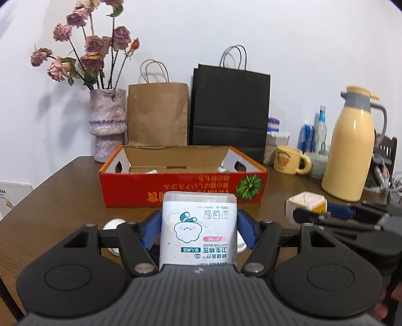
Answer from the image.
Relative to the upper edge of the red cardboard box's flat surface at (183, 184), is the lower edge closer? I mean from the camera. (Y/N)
N
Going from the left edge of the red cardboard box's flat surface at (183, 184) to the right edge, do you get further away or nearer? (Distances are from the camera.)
further away
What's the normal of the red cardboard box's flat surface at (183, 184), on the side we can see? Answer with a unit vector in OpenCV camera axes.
(0.21, 0.36, -0.91)
